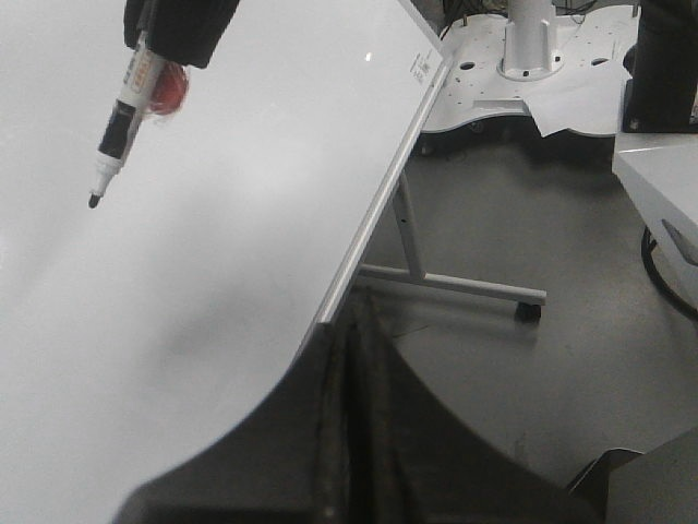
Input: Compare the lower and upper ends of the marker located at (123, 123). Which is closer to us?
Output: upper
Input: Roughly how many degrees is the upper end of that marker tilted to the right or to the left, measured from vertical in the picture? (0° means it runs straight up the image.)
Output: right by 21 deg
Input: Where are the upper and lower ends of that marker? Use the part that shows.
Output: (156, 37) and (91, 208)
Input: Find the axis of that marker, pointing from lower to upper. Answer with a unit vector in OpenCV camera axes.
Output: [0.46, -0.83, -0.31]
